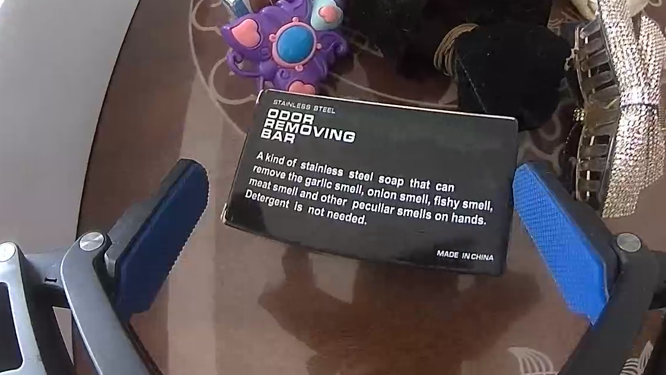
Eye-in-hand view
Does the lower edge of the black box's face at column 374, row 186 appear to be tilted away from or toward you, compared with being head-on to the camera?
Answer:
Toward me
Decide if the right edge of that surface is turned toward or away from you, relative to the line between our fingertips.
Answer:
Toward me
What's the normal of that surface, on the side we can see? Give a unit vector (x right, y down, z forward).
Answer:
[-0.21, -0.18, -0.96]
